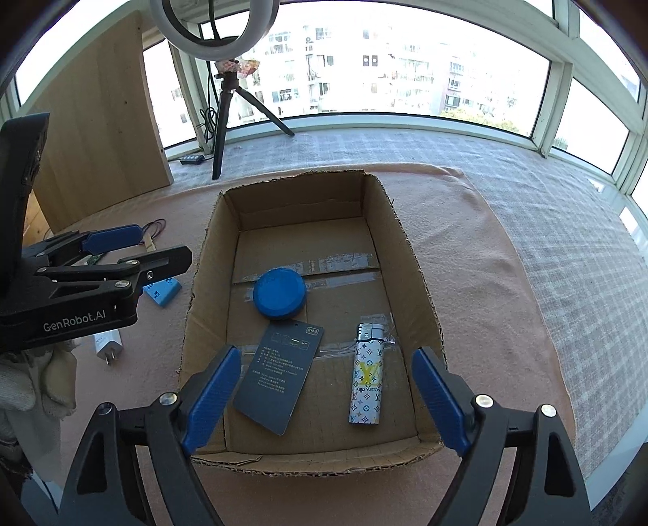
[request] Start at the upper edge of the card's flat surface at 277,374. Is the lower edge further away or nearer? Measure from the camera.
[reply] Nearer
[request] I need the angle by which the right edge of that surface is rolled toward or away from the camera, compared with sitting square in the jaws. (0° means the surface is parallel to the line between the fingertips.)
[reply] Toward by 3°
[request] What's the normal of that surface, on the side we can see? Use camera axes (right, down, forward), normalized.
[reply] [-0.05, -0.64, -0.77]
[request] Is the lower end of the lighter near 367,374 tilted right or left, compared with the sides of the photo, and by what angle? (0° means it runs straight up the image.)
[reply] Left by 5°
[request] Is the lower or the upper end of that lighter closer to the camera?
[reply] Lower
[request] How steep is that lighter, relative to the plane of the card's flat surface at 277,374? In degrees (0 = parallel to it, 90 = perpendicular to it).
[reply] 5°
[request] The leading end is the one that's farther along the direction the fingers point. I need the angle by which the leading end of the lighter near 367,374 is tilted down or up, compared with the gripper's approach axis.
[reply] Up by 45°
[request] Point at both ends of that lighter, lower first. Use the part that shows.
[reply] 362,424 and 371,323
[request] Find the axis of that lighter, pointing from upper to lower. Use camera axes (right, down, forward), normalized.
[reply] [-0.14, 0.82, -0.56]
